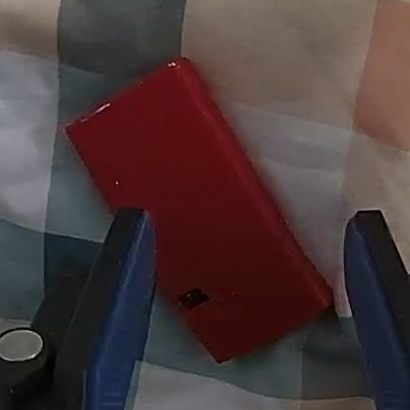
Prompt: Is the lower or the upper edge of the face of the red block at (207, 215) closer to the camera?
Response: upper

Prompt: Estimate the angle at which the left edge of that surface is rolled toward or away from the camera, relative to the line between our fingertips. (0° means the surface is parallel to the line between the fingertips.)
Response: 7 deg away

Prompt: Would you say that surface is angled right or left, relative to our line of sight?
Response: left

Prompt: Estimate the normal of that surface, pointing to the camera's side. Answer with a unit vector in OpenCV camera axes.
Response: (-0.18, 0.34, -0.92)

